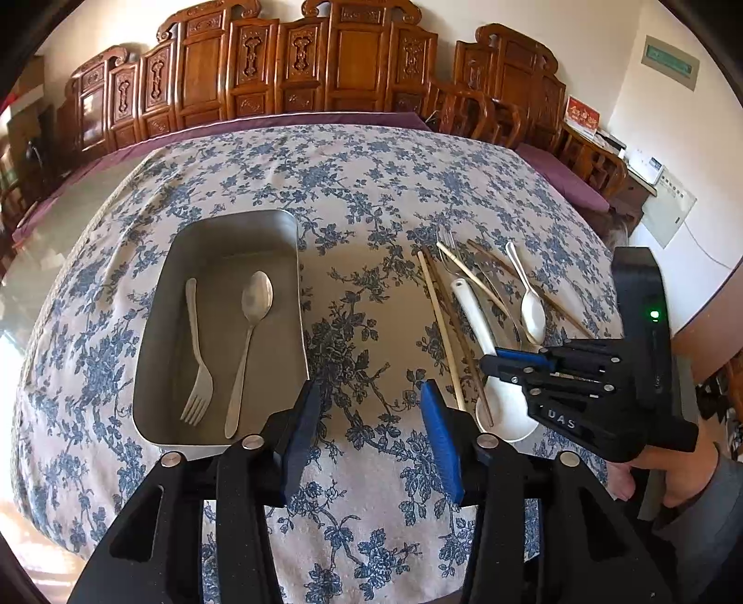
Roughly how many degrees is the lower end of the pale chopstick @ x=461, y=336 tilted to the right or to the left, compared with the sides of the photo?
Right by 21 degrees.

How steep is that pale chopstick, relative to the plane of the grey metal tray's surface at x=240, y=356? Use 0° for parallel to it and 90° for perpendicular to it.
1 degree.

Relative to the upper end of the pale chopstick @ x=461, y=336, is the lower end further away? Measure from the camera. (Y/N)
N

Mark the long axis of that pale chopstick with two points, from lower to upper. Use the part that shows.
x=492, y=426 and x=424, y=247

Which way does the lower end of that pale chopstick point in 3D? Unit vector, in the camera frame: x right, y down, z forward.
[0.18, 0.79, -0.59]

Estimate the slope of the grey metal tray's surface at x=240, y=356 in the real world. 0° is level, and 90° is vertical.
1 degree.

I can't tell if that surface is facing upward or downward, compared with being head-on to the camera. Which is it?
Up.

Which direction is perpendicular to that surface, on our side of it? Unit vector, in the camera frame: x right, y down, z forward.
[0.14, -0.61, -0.78]

